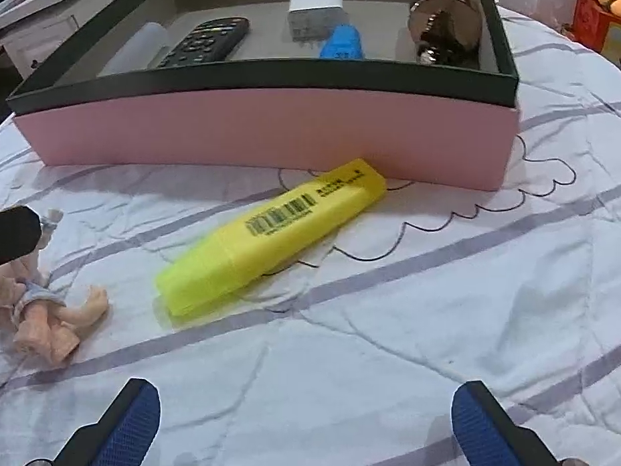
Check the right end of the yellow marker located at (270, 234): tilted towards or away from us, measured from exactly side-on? away
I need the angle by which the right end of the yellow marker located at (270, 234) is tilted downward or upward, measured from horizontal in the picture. 31 degrees up
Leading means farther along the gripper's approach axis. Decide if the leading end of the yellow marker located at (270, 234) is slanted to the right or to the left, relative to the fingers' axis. right
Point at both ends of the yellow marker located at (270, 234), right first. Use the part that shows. (379, 170) and (162, 300)
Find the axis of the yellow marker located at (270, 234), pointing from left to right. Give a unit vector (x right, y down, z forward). x=0.81, y=-0.50, z=0.32
